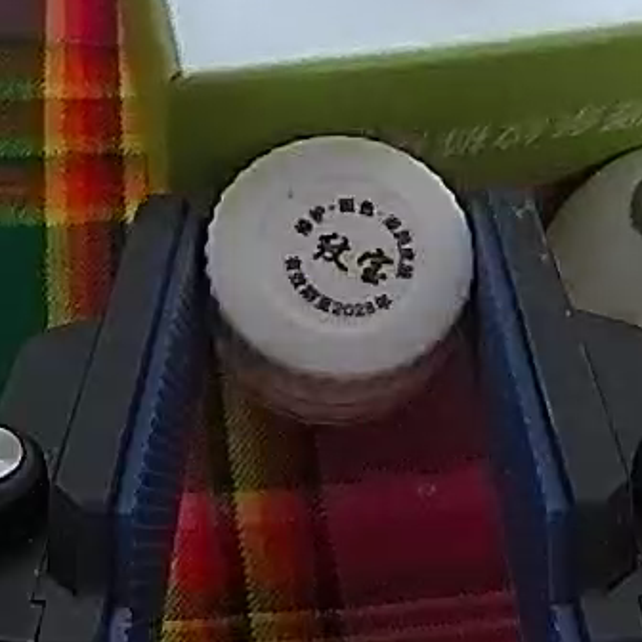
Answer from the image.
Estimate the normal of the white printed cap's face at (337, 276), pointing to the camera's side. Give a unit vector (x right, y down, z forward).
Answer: [0.01, -0.42, -0.91]
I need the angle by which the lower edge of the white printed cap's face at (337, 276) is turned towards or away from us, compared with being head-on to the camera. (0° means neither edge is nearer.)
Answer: towards by 27°
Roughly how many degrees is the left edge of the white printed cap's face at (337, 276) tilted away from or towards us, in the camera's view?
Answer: towards by 1°
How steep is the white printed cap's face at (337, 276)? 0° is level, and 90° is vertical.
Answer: 7°
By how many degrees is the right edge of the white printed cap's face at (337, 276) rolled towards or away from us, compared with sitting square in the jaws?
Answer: 0°
